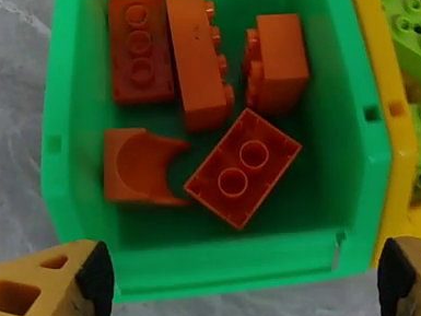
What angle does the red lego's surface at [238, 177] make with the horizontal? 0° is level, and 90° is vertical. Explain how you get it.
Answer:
Normal (right, down, forward): [-0.07, -0.15, -0.99]
Up: [0.02, -0.24, -0.97]
Result: 8 degrees
